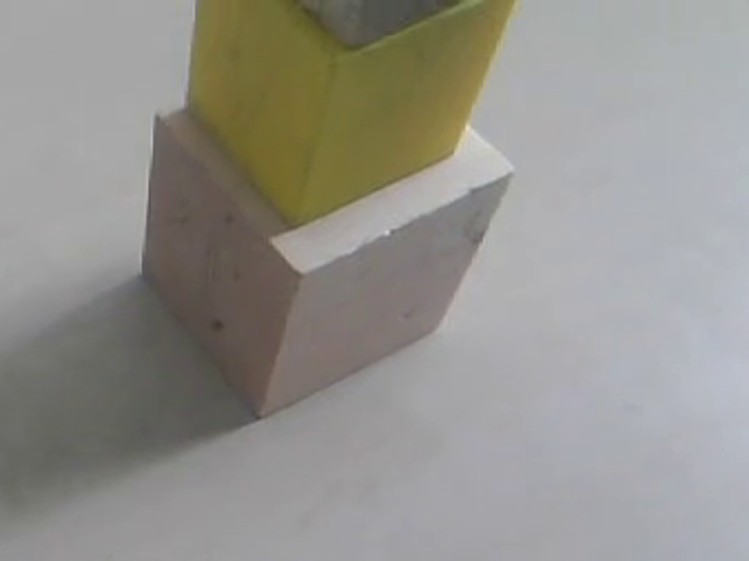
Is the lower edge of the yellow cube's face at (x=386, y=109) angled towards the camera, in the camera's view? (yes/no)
No.
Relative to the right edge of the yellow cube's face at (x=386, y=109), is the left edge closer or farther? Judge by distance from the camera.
Closer.
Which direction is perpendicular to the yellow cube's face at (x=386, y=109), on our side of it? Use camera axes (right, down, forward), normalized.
x=0.58, y=0.68, z=-0.44
